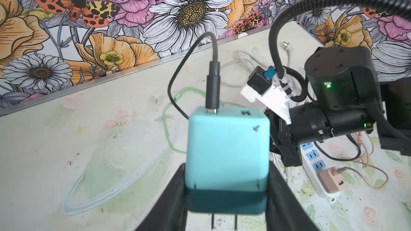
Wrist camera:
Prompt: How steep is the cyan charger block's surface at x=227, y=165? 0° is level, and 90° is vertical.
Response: 39 degrees.

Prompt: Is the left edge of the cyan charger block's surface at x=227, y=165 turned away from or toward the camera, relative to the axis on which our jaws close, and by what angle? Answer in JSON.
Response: {"direction": "away", "degrees": 2}

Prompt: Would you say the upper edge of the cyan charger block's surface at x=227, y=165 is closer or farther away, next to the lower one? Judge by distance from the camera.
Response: Closer.

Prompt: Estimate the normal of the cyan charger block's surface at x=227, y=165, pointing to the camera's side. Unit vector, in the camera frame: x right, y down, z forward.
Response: (-0.14, 0.21, -0.97)

